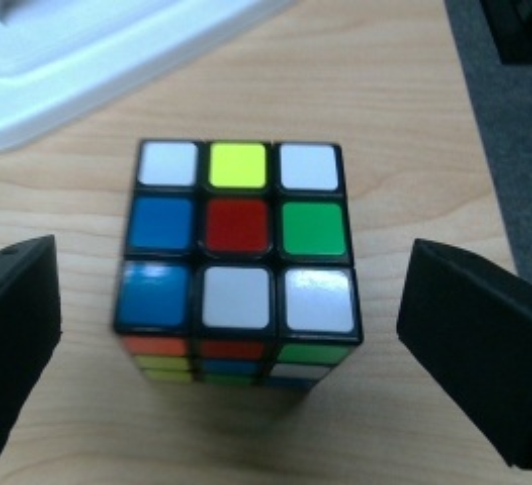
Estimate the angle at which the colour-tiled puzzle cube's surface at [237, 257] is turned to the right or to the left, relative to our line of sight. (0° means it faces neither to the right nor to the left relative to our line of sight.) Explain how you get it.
Normal (right, down, forward): [0.09, -0.44, -0.90]
Result: 2° to the right
